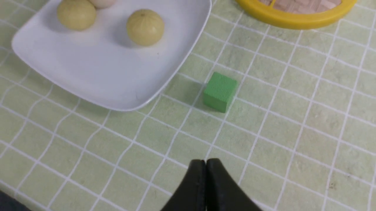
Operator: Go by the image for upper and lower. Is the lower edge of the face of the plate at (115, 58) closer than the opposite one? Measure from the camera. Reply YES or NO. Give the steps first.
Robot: Normal (right, down, forward): [-0.04, -0.40, -0.92]
Result: YES
